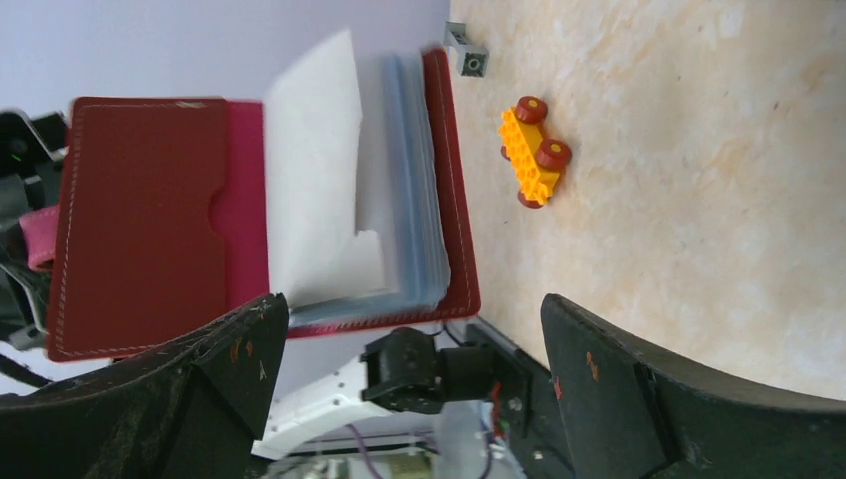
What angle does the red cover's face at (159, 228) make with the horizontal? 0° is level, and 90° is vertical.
89°.
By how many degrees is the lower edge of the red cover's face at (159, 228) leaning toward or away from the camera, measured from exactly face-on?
12° toward.
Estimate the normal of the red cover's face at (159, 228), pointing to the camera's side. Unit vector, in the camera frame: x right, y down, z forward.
(0.22, -0.17, -0.96)
